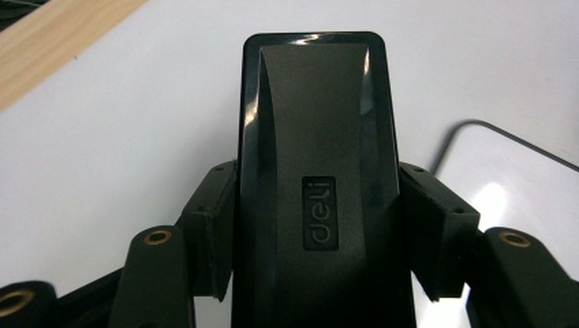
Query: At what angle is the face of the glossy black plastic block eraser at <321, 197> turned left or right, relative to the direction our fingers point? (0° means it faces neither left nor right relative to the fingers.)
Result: 0 degrees
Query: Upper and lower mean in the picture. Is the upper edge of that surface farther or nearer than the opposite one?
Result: farther
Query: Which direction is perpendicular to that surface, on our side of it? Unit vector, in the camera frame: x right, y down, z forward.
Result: [0.00, -0.31, -0.95]
